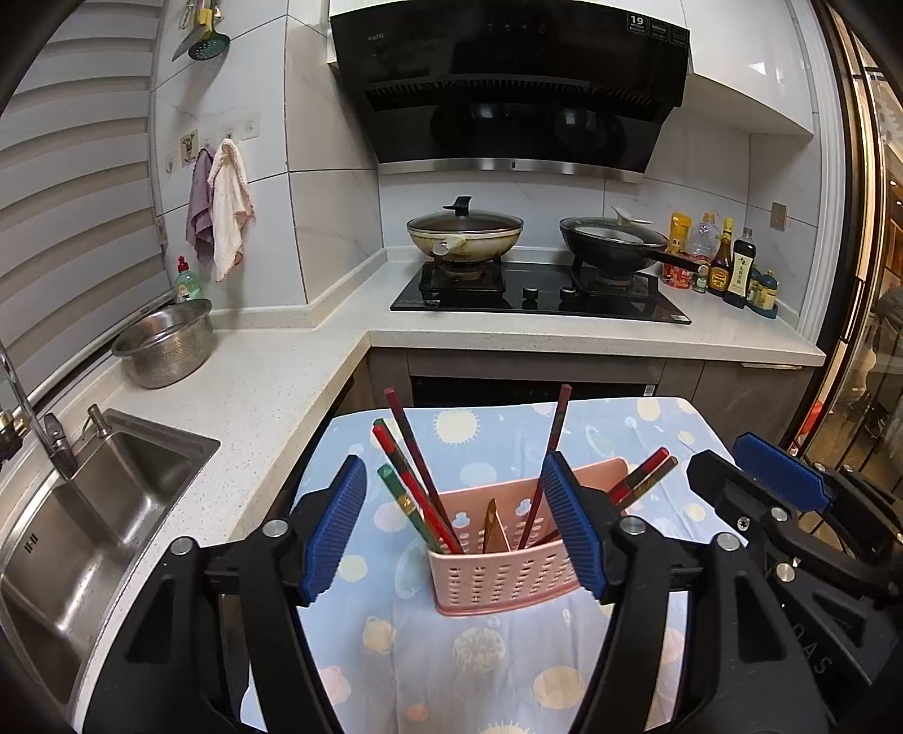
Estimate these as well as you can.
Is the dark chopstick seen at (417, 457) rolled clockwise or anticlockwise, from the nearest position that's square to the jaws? Anticlockwise
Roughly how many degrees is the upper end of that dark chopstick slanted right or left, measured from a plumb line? 13 degrees left
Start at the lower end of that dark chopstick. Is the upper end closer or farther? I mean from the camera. Closer
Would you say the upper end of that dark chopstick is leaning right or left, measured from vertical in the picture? Left
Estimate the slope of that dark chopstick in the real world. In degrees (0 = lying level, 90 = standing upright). 74 degrees
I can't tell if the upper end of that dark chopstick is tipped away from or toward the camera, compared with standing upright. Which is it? Away from the camera
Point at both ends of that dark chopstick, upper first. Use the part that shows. (388, 387) and (448, 526)
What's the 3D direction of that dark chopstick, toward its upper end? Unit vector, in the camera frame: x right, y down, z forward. [-0.27, -0.88, -0.38]
